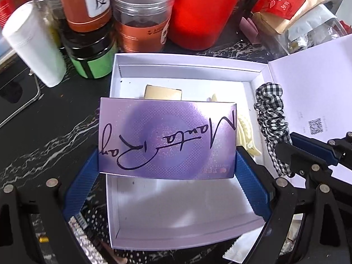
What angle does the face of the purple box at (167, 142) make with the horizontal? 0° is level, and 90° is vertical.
14 degrees.
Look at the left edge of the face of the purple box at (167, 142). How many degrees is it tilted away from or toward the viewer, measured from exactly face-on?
0 degrees.
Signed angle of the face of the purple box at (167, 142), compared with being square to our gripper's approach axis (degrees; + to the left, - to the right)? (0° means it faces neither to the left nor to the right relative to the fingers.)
1
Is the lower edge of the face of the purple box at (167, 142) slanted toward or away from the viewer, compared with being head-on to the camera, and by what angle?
5 degrees away.
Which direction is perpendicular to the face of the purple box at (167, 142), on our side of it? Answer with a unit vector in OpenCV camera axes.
[0.05, 0.02, -1.00]
